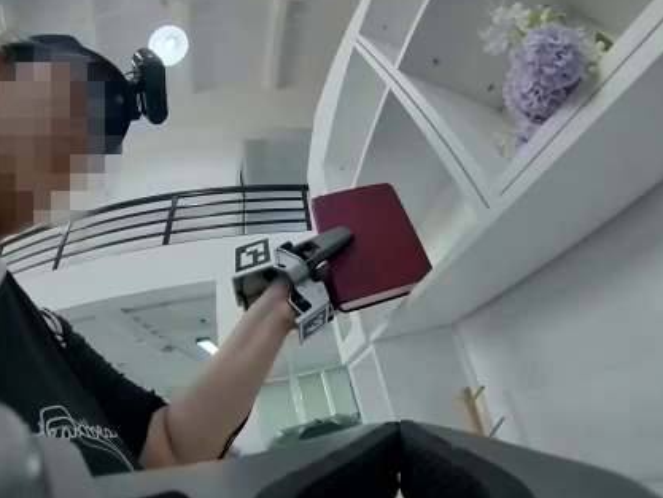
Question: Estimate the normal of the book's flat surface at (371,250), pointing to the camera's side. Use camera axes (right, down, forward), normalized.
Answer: [-0.10, -0.57, -0.81]

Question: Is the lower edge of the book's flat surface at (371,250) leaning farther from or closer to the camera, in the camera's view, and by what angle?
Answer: 35 degrees closer to the camera

